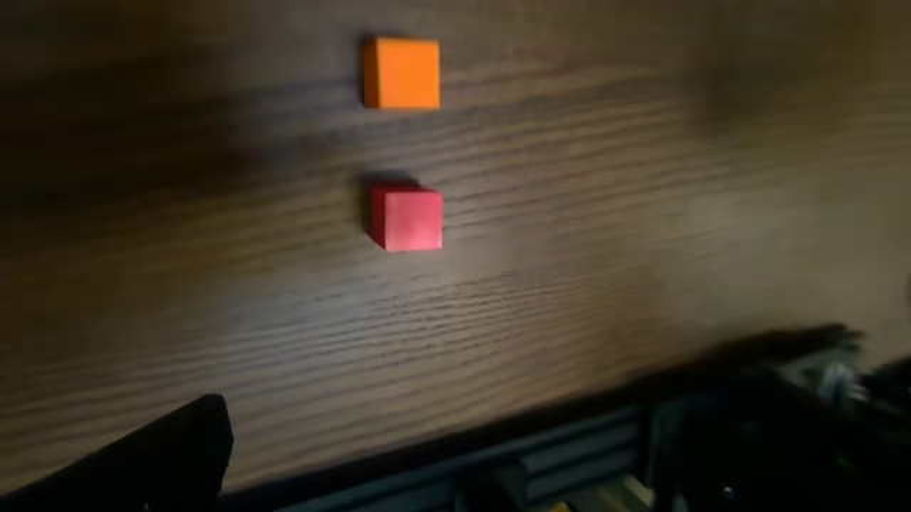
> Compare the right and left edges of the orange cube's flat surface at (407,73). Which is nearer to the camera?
Left.
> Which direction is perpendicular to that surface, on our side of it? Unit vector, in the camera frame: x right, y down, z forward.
x=0.44, y=0.19, z=-0.88
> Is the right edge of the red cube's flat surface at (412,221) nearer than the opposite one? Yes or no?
No.
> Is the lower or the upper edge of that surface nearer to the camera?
Upper.
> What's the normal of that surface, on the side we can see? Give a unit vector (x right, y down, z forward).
x=0.40, y=0.24, z=-0.88
